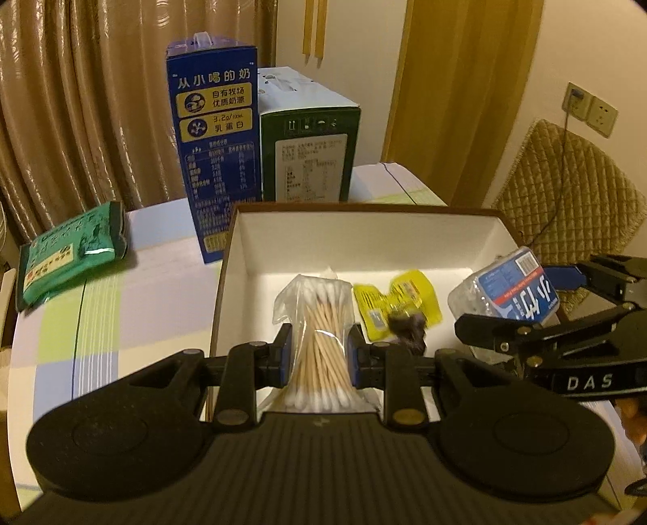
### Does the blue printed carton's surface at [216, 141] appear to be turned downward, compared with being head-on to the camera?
Yes.

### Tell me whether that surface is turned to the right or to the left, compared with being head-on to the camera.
To the right.

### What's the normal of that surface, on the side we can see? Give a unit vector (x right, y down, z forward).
(0.44, 0.68, -0.58)

